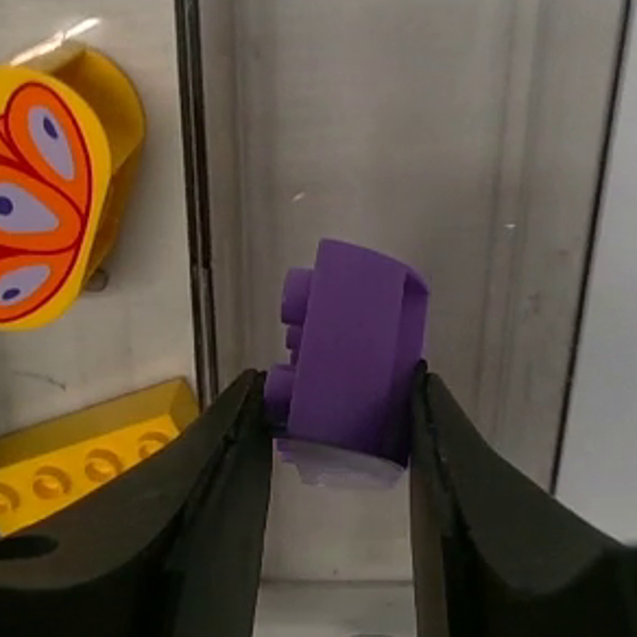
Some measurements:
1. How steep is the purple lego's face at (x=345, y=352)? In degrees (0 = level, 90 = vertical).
38 degrees.
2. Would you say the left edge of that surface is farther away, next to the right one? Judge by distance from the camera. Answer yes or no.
No.
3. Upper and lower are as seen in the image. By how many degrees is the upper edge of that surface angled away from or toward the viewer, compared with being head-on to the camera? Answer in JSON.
{"direction": "away", "degrees": 7}
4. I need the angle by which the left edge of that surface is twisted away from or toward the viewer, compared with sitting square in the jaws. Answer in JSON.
{"direction": "toward", "degrees": 12}
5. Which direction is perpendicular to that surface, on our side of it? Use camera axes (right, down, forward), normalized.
[0.14, -0.16, -0.98]
